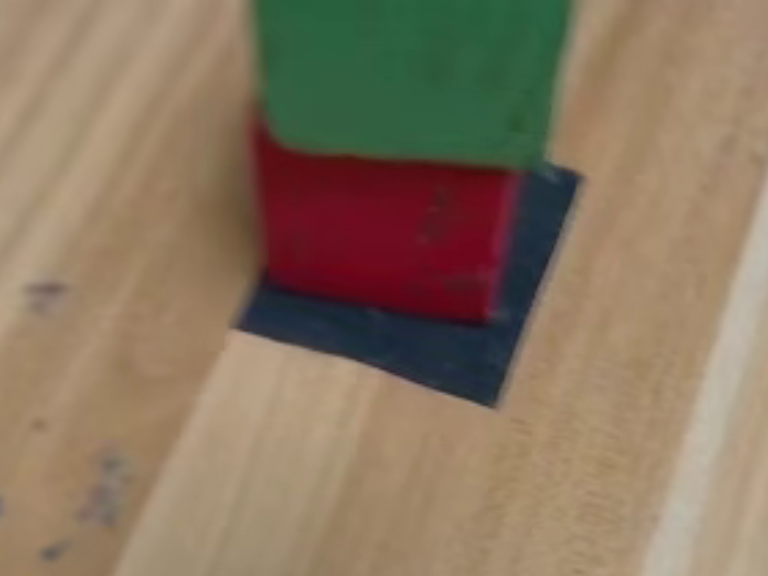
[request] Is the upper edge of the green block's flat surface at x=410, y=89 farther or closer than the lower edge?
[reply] Closer.
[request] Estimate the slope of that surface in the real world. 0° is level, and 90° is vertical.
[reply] 85 deg.
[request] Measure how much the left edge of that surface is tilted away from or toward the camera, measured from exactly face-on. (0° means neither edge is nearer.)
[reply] 9 deg away.
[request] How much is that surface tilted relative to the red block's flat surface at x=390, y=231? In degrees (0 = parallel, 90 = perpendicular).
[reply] 5 deg.
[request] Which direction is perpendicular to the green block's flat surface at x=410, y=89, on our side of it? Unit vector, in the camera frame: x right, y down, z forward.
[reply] (-0.13, 0.75, -0.65)
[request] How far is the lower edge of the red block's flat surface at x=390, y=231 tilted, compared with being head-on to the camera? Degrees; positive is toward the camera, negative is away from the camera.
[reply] -49
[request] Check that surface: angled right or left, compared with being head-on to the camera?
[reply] Left.
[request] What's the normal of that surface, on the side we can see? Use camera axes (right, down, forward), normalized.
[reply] (-0.20, 0.77, -0.60)
